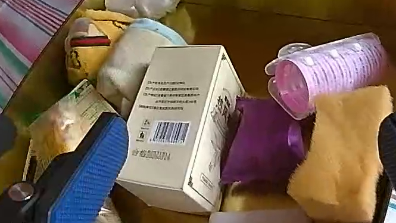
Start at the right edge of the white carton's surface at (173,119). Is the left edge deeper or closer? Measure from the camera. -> Deeper.
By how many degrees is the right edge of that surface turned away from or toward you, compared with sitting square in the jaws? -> Toward by 14°.
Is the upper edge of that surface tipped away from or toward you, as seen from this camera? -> Away.
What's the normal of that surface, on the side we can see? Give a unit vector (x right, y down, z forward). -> (-0.35, -0.49, -0.80)
